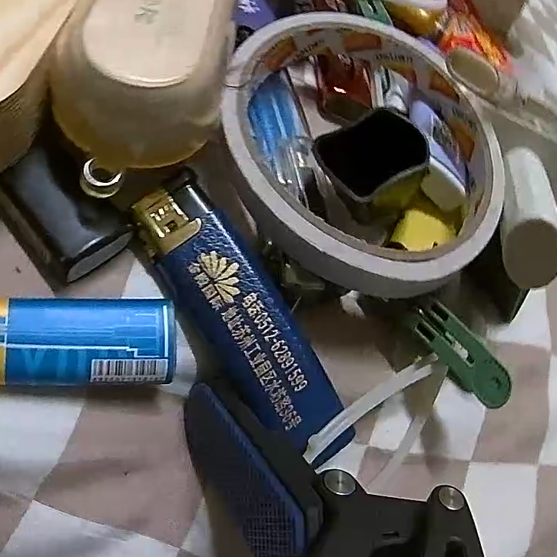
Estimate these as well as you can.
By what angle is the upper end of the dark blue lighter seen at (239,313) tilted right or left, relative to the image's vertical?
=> 35° left
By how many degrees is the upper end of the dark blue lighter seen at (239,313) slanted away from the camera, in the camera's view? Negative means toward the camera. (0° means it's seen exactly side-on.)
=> 4
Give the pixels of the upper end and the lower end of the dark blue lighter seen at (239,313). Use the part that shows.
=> (149,192) and (318,438)
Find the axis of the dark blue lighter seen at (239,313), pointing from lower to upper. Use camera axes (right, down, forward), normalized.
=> (-0.62, -0.78, 0.07)
